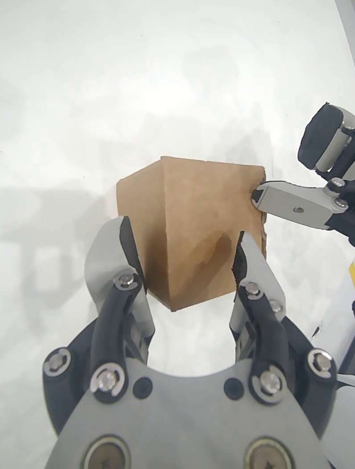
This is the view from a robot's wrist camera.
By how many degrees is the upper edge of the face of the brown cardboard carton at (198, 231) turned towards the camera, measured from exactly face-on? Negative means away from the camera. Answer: 5
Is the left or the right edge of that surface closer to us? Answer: The left edge.
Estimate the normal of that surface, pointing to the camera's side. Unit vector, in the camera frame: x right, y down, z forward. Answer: [0.49, 0.08, -0.87]
